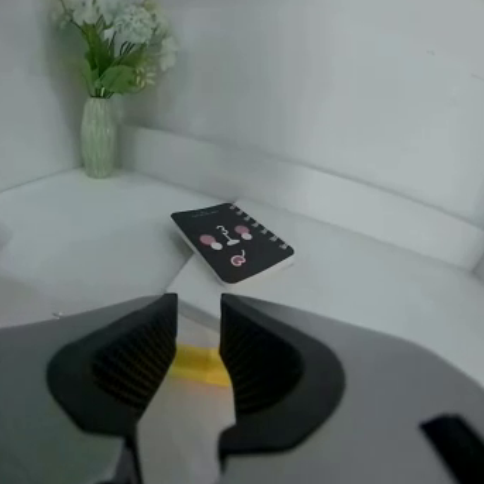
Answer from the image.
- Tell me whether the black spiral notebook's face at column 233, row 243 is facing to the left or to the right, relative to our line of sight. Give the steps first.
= Normal (right, down, forward): [0.20, -0.78, -0.59]
Result: Right.
